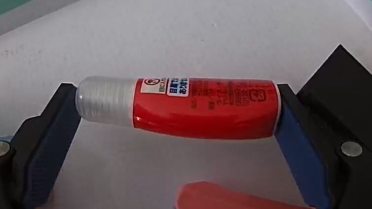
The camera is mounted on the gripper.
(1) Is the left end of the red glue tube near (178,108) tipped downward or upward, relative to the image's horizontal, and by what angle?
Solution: 3° up
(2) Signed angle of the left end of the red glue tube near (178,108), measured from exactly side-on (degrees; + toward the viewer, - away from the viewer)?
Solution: -5
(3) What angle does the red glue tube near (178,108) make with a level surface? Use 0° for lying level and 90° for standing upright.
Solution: 4°
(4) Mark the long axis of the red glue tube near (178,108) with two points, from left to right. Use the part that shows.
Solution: (76,98) and (280,110)
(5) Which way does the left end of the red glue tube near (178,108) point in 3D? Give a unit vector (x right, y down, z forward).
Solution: [-1.00, -0.05, 0.05]
